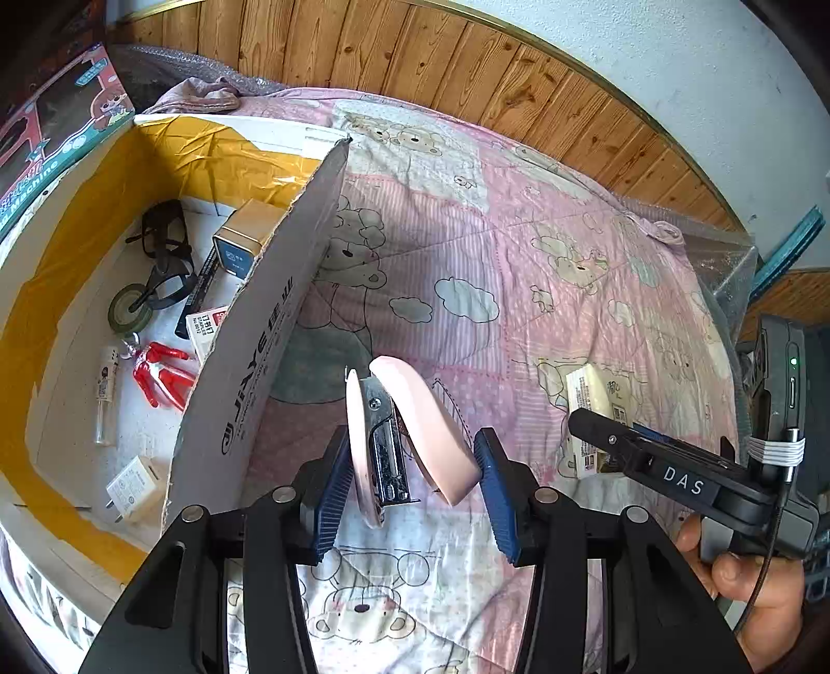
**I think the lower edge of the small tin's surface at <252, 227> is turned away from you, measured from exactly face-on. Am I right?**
nope

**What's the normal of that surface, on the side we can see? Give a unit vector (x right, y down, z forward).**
x=0.35, y=-0.46, z=-0.82

